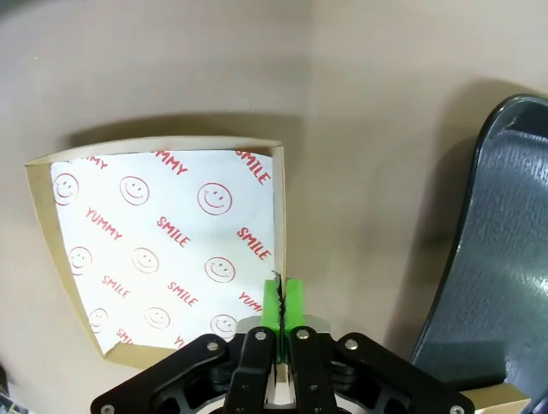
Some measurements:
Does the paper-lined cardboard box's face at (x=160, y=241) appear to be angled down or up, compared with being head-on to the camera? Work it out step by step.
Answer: Normal (right, down, forward): [-0.03, 0.39, -0.92]
Result: down
